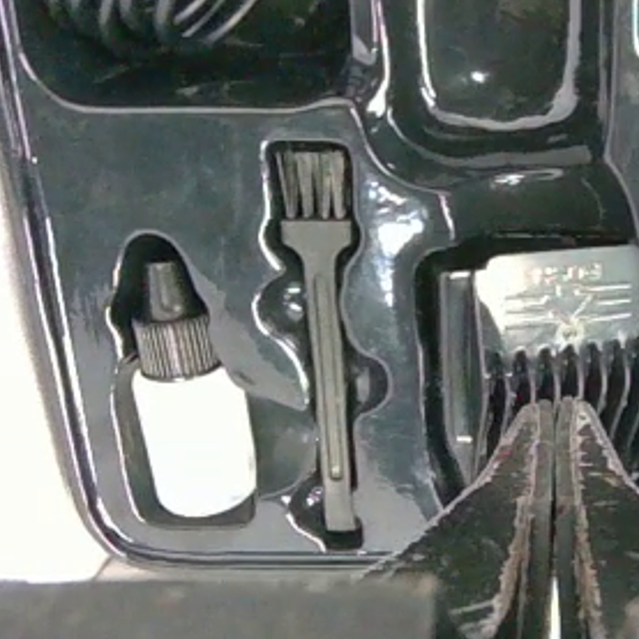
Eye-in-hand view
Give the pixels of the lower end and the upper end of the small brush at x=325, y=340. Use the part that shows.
x=342, y=534 and x=309, y=148
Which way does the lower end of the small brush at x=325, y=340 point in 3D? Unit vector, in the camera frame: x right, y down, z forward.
[0.08, 0.94, 0.34]
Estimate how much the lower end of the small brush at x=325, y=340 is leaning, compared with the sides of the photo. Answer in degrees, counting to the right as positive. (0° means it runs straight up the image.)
5
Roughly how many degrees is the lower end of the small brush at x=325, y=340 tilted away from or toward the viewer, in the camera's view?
Away from the viewer by 22°.
